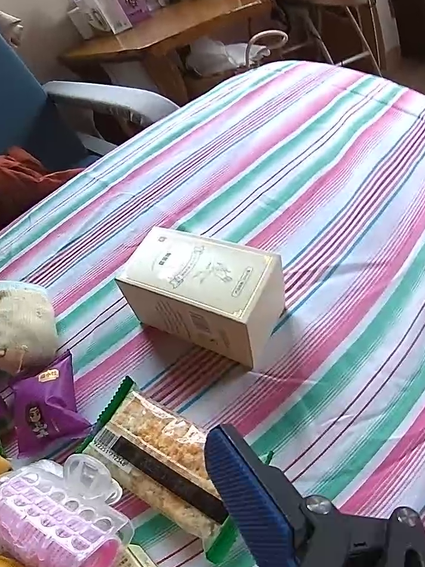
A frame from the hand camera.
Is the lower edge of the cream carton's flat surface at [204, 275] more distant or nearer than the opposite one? nearer
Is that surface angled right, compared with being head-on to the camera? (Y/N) N
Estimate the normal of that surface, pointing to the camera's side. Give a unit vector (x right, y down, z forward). (-0.21, -0.62, -0.75)
